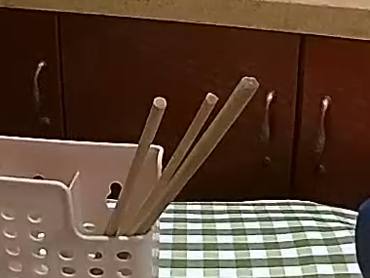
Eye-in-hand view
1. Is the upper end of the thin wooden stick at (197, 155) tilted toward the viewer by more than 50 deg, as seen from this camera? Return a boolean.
False
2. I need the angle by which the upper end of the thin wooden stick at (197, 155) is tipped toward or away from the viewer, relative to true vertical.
21 deg toward
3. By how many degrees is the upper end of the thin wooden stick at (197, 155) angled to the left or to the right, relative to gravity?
30 deg right
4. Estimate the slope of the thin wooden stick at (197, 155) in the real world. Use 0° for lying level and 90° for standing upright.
56 deg
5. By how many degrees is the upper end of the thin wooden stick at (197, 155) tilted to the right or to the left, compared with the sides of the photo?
38 deg right
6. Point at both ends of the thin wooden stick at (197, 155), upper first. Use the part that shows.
(255, 78) and (137, 230)
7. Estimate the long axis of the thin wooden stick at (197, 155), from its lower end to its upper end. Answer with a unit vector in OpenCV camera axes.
(0.47, -0.63, -0.61)
